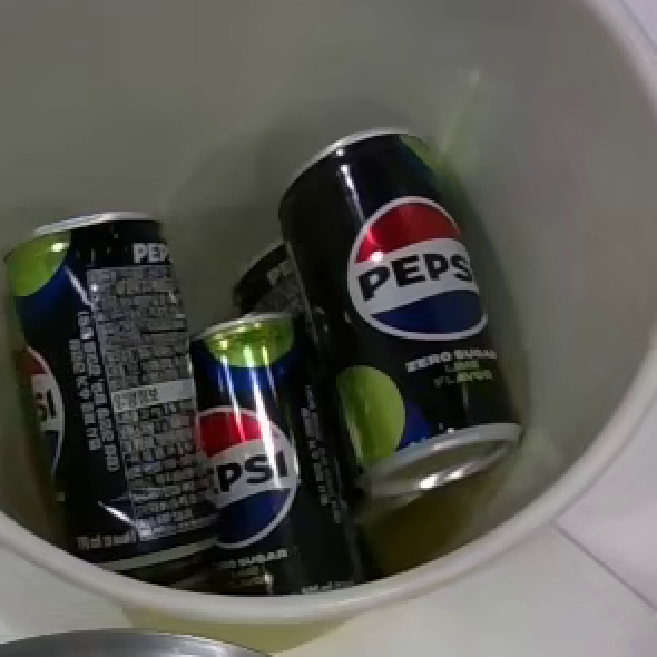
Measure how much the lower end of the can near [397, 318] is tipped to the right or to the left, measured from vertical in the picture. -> to the right by 14 deg
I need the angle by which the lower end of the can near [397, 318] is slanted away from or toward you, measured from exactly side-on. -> toward me by 23 deg
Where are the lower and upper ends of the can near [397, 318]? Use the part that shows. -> [439, 486] and [351, 135]
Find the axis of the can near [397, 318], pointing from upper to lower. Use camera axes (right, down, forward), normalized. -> [0.25, 0.89, -0.40]
